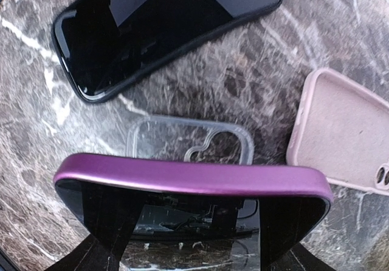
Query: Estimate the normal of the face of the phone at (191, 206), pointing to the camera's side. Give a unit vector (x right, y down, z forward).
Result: (-0.06, 0.68, -0.73)
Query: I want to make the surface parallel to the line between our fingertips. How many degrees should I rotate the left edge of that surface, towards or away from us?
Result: turn it 4° towards us
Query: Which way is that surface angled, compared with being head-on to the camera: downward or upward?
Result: down
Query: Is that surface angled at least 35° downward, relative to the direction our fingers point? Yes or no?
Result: no
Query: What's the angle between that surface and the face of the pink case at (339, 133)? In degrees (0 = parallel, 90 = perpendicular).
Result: 35°
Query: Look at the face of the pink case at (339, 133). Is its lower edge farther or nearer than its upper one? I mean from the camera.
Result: farther
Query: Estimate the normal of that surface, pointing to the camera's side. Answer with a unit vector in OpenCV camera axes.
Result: (0.03, 0.14, -0.99)
